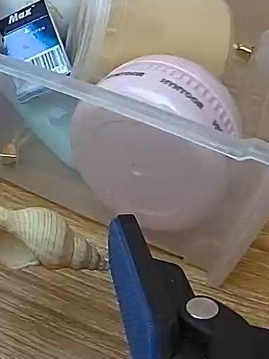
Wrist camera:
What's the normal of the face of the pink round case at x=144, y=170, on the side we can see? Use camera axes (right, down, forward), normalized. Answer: [-0.44, 0.76, -0.49]
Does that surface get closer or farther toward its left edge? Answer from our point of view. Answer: Farther.
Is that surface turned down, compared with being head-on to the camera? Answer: Yes.
